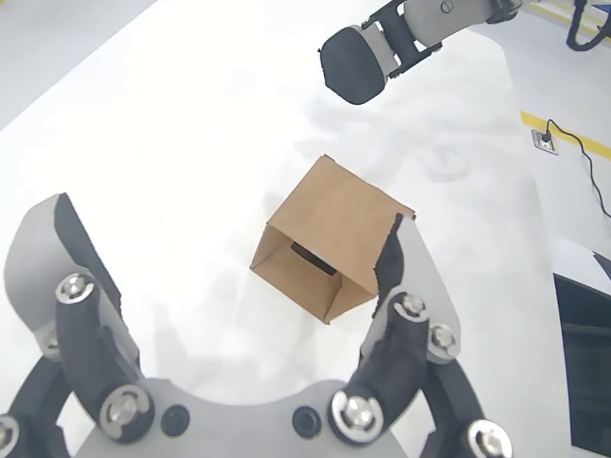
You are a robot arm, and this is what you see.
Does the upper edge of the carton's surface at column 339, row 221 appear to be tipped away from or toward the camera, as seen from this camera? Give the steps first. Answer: Normal (right, down, forward): [0.25, -0.41, -0.88]
Result: away from the camera
